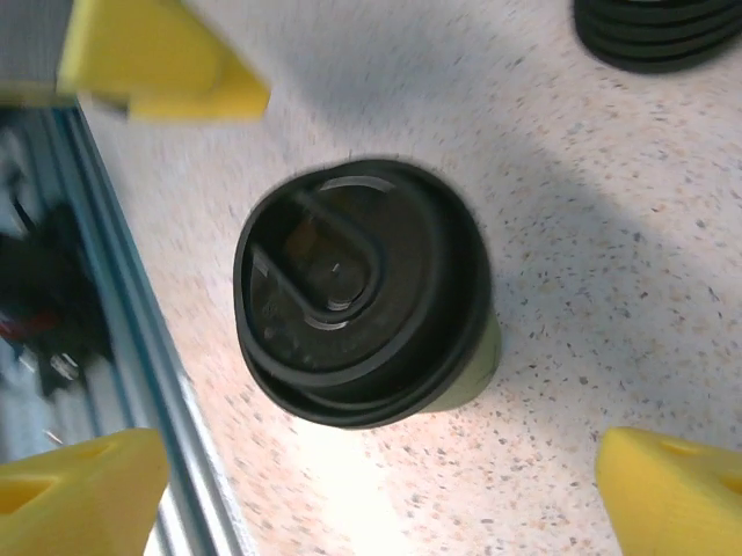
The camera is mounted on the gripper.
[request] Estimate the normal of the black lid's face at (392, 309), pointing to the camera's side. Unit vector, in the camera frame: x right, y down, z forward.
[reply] [-0.42, -0.34, -0.84]
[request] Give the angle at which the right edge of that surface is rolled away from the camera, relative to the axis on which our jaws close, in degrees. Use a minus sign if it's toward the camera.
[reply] -24
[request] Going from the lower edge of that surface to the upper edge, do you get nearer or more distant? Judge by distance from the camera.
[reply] more distant
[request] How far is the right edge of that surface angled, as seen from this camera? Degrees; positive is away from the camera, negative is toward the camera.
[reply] -23
